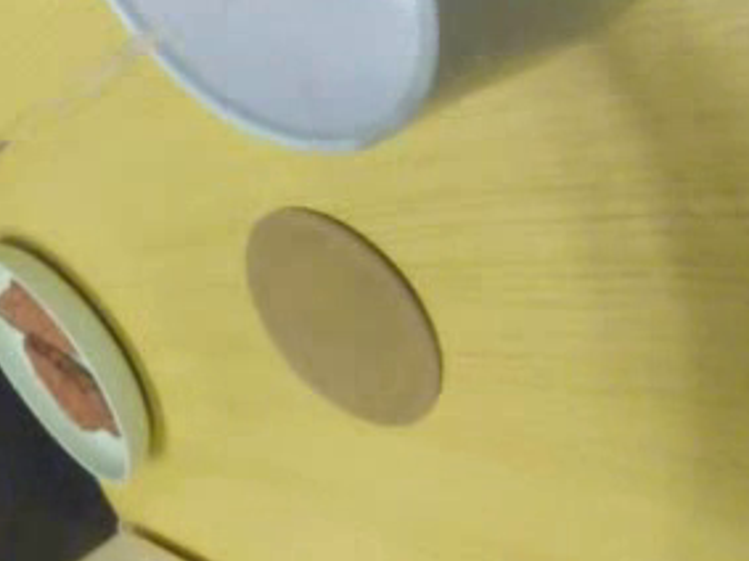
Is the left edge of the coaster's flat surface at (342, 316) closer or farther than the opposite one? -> farther
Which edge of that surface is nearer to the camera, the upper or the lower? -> upper
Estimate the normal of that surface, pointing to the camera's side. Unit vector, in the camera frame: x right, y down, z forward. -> (-0.65, 0.48, -0.59)
